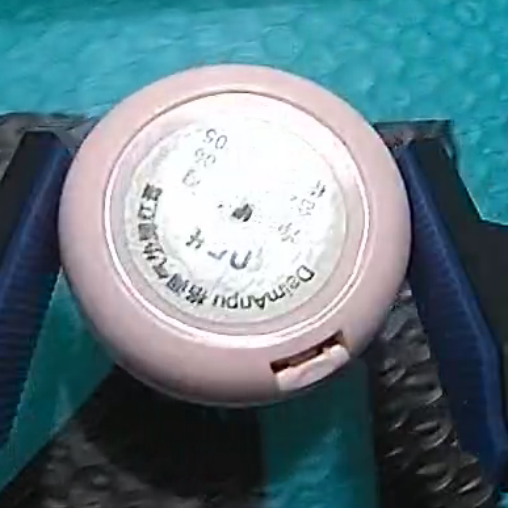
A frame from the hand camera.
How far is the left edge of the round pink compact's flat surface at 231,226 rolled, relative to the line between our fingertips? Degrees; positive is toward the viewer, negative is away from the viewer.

2

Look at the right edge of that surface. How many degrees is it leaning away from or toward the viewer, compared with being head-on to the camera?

away from the viewer by 3 degrees

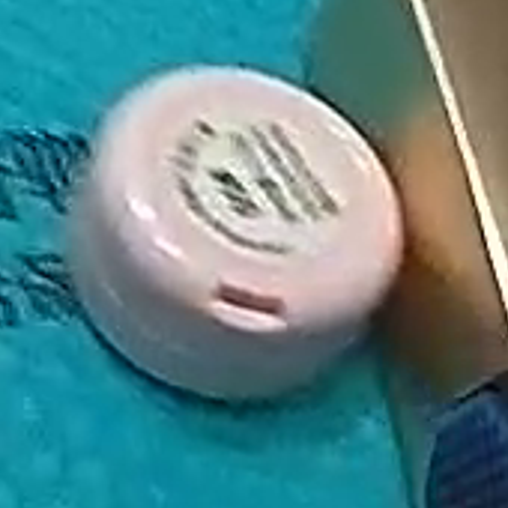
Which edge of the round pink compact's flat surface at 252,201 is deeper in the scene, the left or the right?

the right edge

